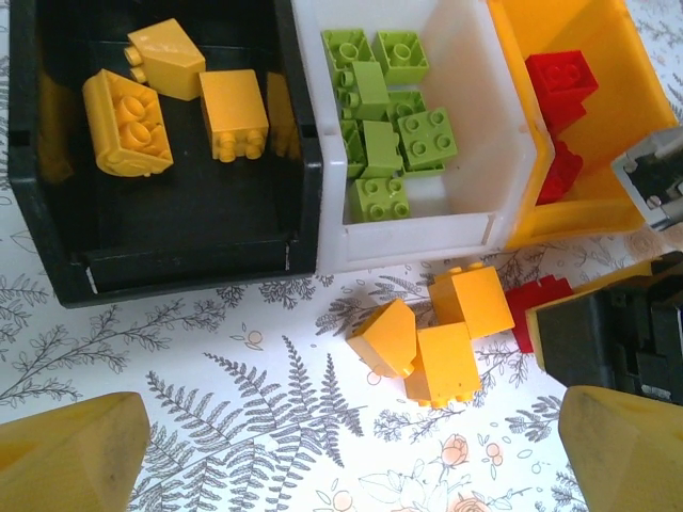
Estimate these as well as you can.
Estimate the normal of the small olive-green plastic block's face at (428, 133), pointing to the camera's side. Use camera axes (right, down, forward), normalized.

[-0.02, -0.05, -1.00]

